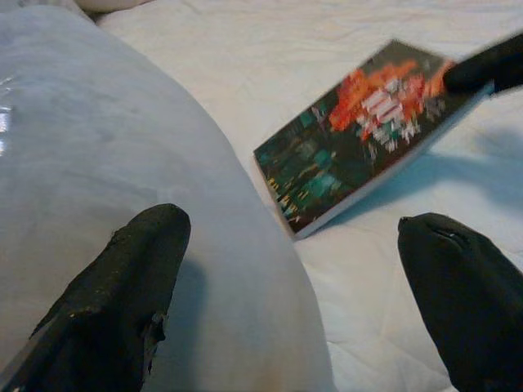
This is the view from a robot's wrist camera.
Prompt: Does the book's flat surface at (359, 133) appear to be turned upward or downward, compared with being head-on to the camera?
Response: Upward

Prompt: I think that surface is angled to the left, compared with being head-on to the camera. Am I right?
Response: Yes

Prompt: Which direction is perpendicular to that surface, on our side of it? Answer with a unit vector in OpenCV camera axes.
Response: (-0.62, -0.42, -0.67)

